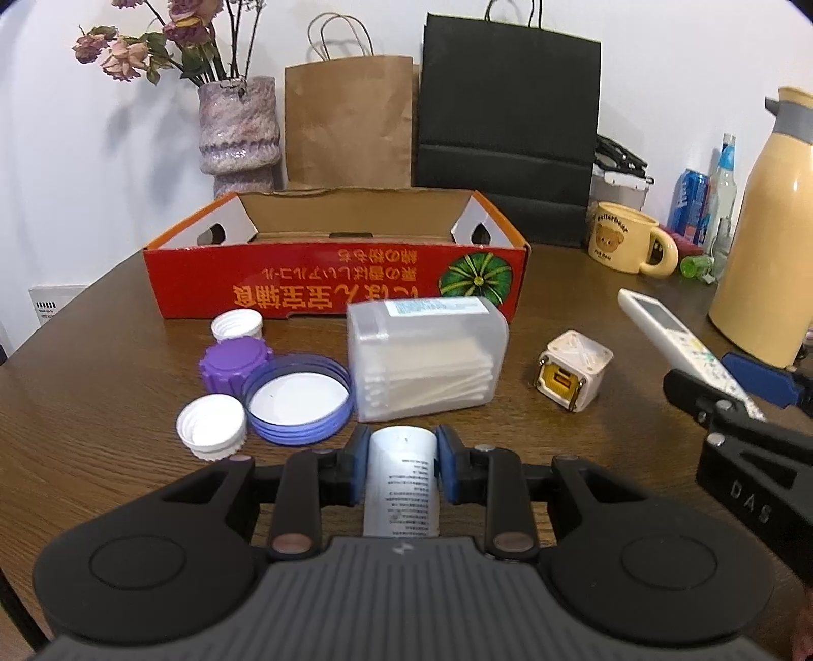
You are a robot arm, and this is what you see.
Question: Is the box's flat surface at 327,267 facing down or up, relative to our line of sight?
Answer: down

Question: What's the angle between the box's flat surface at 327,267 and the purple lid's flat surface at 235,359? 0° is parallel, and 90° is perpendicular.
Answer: 88 degrees

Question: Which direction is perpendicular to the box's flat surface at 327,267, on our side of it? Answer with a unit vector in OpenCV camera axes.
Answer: (0.02, 0.57, -0.82)

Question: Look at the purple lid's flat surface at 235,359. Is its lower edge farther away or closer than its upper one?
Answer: closer

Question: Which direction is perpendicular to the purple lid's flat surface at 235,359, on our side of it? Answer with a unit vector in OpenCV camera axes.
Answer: (0.05, -0.84, -0.54)

